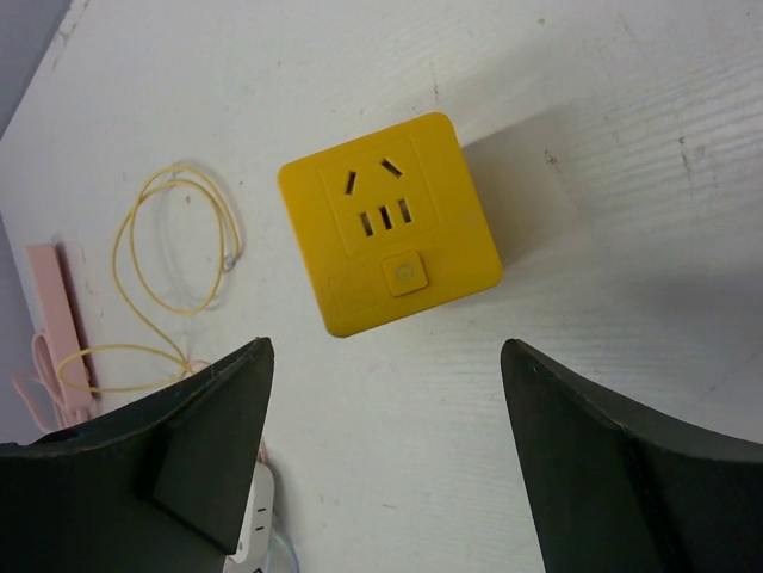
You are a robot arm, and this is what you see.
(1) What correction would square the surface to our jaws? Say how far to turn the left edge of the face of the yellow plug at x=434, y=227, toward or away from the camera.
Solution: Turn it toward the camera by 2 degrees
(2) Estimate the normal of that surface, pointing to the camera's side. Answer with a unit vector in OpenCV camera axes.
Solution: (-0.06, -0.03, -1.00)
